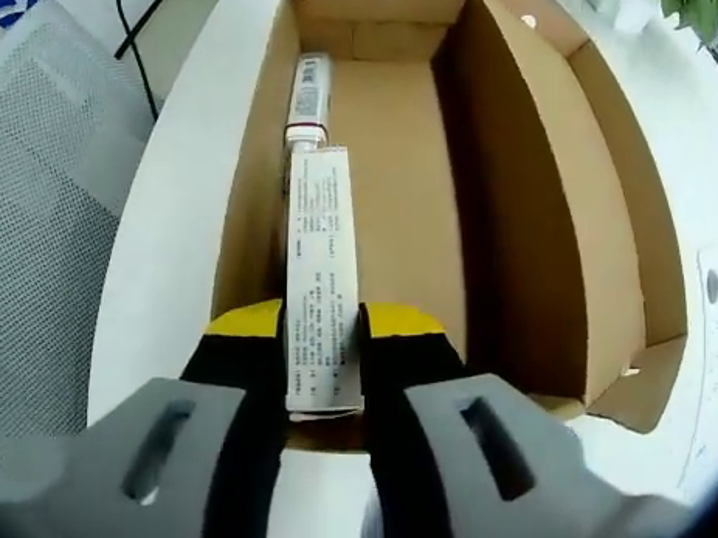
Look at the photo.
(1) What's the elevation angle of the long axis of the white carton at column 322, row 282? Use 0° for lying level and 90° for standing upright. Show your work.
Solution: Ends: upper column 321, row 148; lower column 322, row 414
Axis, lower to upper (right, down, forward): (-0.05, -0.95, 0.29)
Up: (0.03, -0.23, -0.97)
Result: 4 degrees
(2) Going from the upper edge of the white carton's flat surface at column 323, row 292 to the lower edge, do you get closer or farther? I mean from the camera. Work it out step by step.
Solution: Normal (right, down, forward): (0.10, -0.29, -0.95)
Result: Closer
